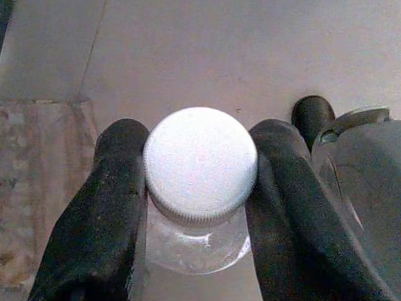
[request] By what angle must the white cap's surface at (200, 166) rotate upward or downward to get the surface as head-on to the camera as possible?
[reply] Turn it 12 degrees downward
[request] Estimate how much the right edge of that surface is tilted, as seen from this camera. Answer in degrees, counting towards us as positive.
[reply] -5
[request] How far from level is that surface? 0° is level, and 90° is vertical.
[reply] 29 degrees
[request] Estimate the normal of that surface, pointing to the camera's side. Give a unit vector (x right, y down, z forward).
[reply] (0.09, -0.26, -0.96)
